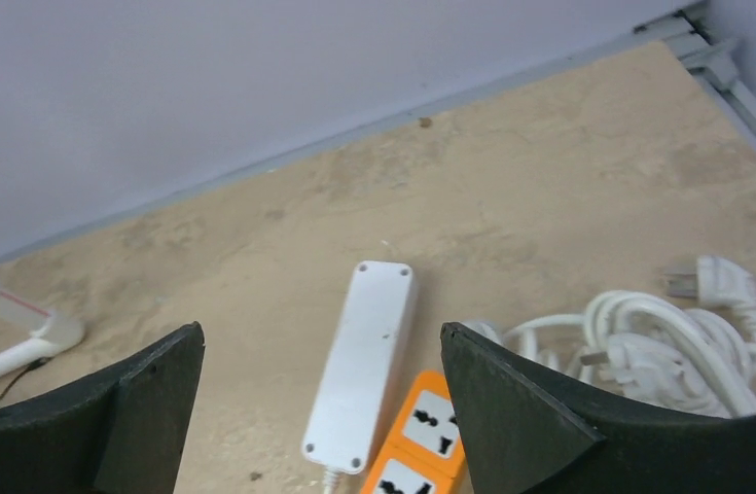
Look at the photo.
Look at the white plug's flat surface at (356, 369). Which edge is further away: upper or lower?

the upper edge

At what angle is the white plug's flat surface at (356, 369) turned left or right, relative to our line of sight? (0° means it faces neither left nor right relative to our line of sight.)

20° left

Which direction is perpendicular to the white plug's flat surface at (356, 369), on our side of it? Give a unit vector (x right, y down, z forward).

x=-0.30, y=-0.51, z=-0.81

